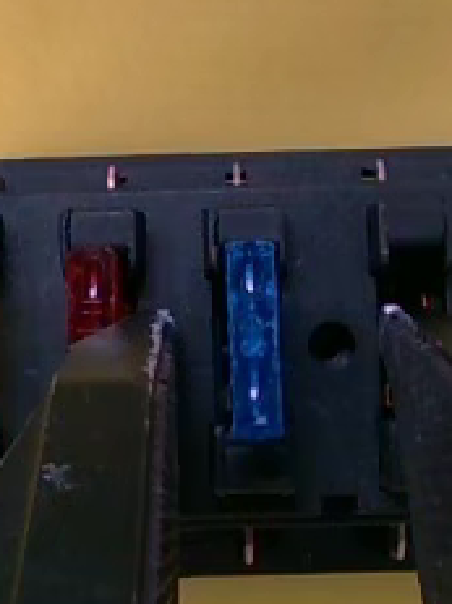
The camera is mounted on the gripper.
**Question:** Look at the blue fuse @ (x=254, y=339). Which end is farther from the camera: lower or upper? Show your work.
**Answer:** Ends: upper (x=248, y=238); lower (x=260, y=442)
Axis, lower to upper (right, down, forward): (-0.05, -0.97, 0.23)
Result: upper

